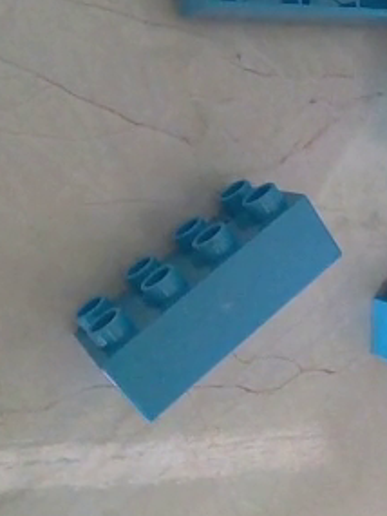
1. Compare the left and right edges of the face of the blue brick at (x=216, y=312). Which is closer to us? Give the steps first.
Normal (right, down, forward): x=0.31, y=0.13, z=-0.94
Result: Left
